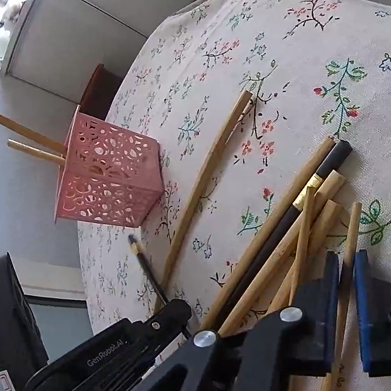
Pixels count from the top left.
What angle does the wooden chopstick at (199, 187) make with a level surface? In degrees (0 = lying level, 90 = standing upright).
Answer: 1 degree
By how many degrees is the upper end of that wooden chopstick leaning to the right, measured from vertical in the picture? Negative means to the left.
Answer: 24
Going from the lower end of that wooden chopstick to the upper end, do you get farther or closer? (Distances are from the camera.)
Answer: Closer
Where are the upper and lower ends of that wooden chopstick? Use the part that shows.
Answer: (249, 92) and (162, 287)
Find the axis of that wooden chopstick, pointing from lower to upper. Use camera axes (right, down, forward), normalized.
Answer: (0.39, -0.86, -0.32)
